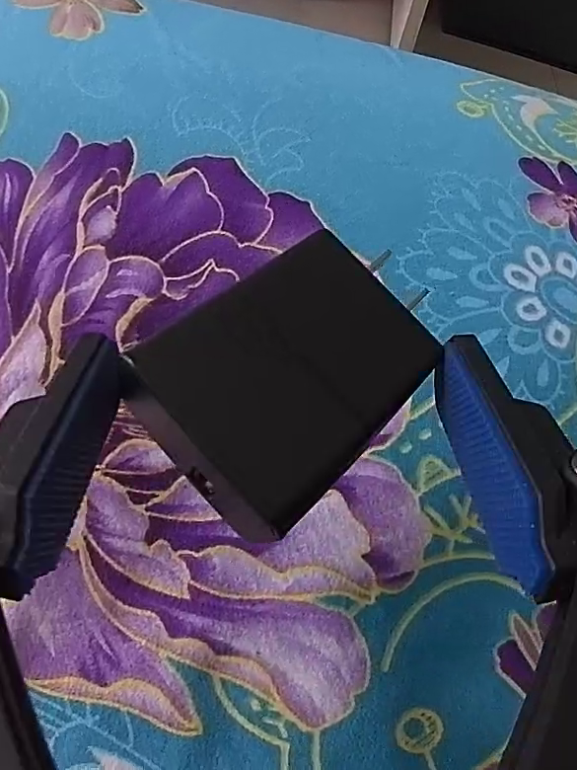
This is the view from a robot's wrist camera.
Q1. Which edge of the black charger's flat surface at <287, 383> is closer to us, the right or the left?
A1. left

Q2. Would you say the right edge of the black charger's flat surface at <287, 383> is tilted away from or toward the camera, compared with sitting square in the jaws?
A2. away

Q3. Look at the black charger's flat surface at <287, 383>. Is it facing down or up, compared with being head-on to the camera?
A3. up

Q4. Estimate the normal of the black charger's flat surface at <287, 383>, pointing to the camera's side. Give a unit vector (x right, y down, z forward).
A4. (0.26, -0.33, -0.91)

